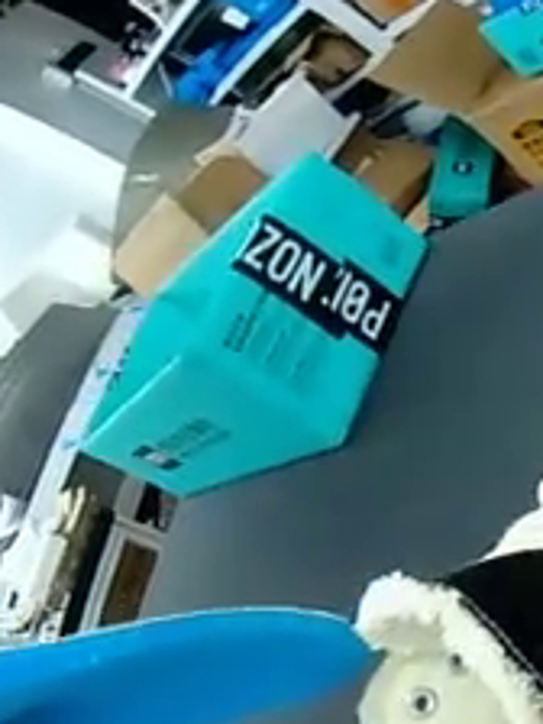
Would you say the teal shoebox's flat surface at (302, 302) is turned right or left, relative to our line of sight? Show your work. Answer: Normal (right, down, forward): (0.48, -0.25, -0.84)
Result: Right
